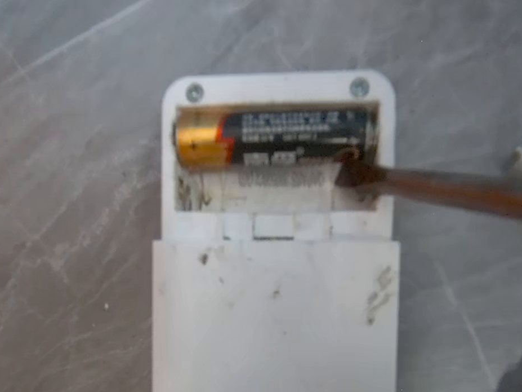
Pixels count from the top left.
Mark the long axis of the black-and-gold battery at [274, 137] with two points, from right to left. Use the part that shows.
[377, 133] and [173, 142]

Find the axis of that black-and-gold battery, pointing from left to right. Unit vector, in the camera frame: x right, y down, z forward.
(0.99, -0.03, -0.09)

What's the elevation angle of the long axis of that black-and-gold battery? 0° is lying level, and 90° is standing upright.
11 deg

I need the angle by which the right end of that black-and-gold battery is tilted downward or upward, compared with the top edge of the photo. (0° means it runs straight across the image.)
2 deg up

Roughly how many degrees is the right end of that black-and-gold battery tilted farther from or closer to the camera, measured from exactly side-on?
3 deg closer

